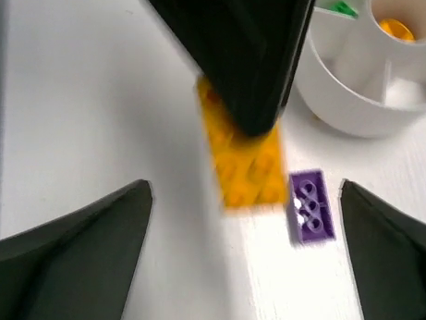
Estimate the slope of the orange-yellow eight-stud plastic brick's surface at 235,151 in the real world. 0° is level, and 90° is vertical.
30°
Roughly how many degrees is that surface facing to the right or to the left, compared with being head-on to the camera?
0°
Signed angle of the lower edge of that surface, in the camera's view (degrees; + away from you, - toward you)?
13
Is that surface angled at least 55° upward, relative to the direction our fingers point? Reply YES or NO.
NO
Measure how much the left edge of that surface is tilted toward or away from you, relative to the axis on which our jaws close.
4° toward
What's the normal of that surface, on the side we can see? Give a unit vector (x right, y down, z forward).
[-0.07, 0.24, -0.97]
